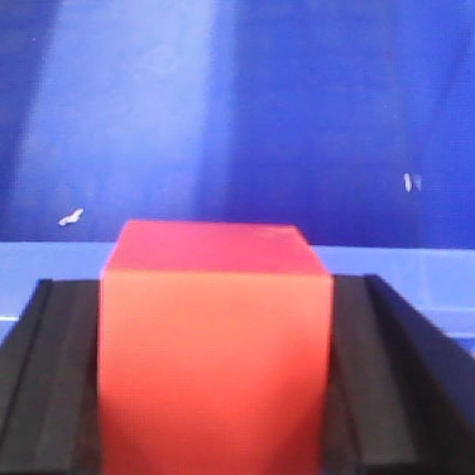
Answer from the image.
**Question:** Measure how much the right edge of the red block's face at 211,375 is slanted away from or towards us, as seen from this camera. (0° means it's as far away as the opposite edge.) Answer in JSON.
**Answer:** {"direction": "away", "degrees": 5}

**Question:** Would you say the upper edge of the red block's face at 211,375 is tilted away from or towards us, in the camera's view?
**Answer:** towards

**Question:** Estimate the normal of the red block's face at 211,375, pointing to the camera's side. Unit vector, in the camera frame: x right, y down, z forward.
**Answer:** [0.12, 0.25, -0.96]

